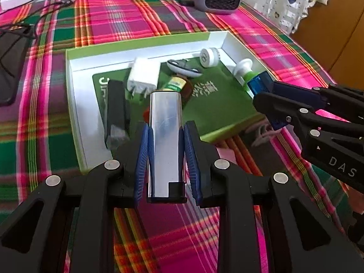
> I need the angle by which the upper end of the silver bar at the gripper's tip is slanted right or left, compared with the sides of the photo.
Left by 1°.
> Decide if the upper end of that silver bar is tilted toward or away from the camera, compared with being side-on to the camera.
Away from the camera.
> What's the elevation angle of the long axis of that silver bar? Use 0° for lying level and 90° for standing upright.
6°.
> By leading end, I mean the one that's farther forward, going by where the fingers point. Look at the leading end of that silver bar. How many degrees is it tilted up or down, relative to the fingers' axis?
Up by 34°.
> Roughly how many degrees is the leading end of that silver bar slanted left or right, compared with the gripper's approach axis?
0°.
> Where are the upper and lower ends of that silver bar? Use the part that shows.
(165, 90) and (166, 203)
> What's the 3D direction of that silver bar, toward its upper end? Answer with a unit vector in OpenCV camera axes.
x=-0.06, y=-0.92, z=0.38
